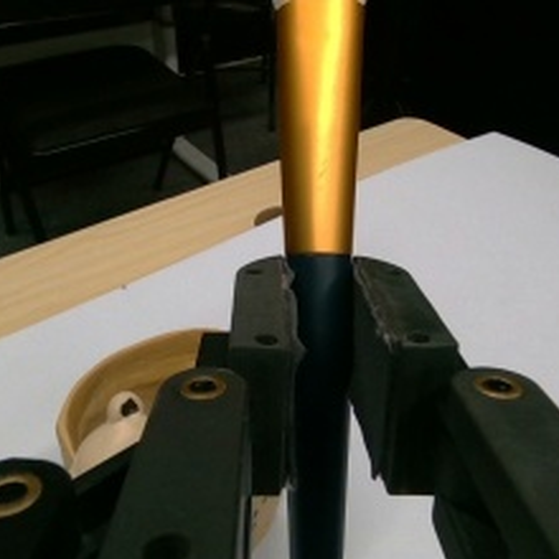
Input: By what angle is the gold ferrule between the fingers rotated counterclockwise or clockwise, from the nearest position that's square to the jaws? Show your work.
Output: Ends: upper <324, 0>; lower <314, 253>
Axis, lower to upper (right, down, forward): (0.03, -1.00, -0.05)
Fingers: (0.00, -0.26, 0.97)
Result: 2 deg CW
